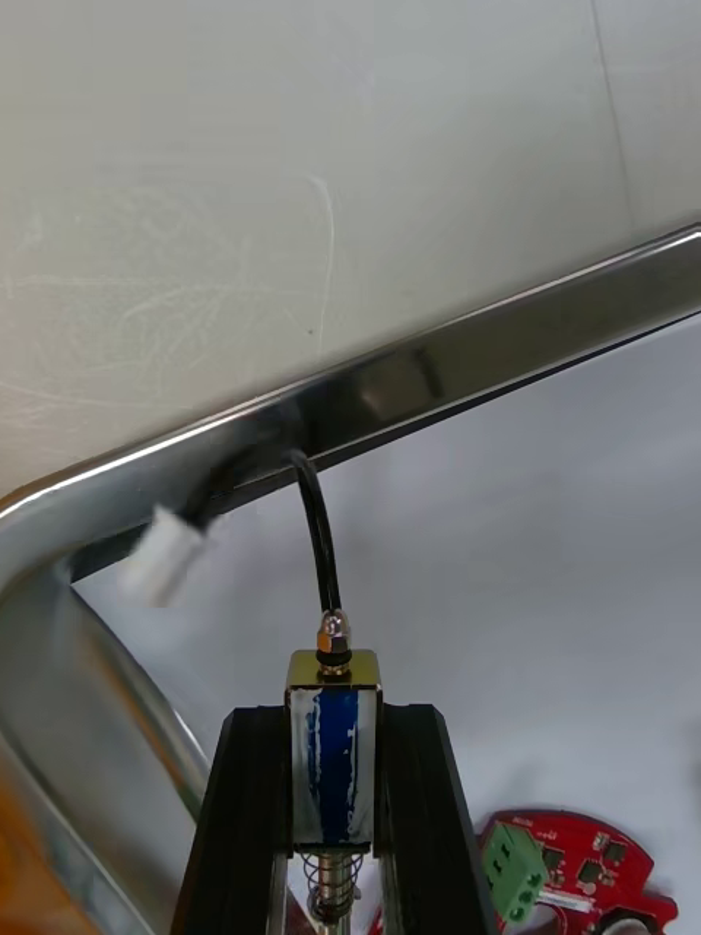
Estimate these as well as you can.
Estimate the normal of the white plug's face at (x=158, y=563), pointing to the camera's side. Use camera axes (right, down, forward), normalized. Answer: [0.16, 0.36, -0.92]
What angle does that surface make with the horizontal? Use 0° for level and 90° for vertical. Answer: 5°
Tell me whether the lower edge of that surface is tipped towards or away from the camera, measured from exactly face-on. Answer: away
